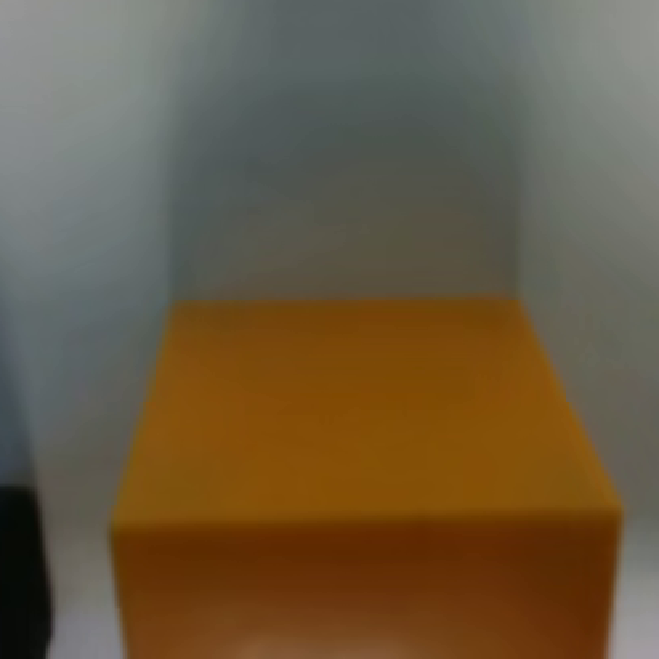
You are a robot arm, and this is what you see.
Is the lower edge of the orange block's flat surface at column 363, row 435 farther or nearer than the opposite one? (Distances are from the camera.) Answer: Nearer.
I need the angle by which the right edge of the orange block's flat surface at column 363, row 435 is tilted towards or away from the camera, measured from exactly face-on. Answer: Away from the camera by 3°.
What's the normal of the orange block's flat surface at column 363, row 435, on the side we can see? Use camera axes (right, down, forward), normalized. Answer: [0.01, -0.88, -0.47]
